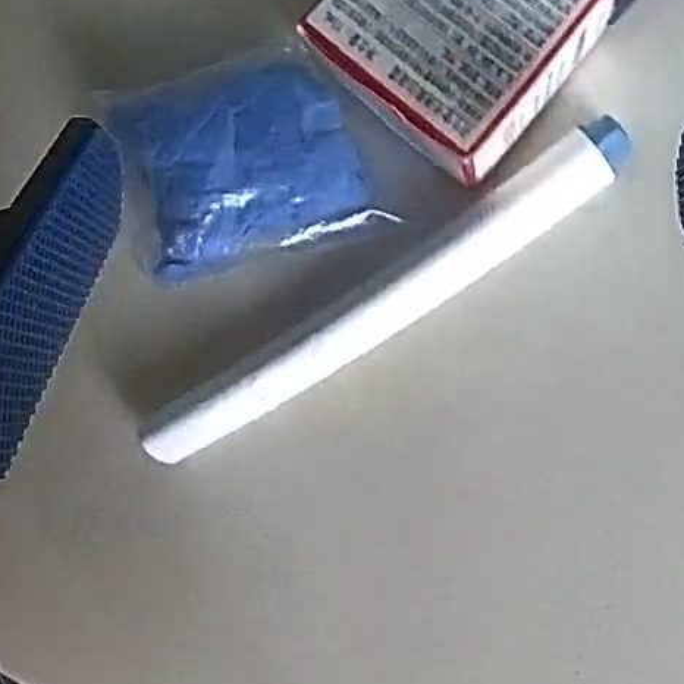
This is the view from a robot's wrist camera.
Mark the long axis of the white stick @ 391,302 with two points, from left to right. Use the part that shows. 145,449 and 626,133
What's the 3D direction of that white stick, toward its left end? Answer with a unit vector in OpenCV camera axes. x=-0.81, y=0.54, z=0.25
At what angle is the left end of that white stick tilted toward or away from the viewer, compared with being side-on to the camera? 12° away from the viewer.
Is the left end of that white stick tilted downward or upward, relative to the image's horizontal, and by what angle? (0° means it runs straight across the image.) 33° downward.
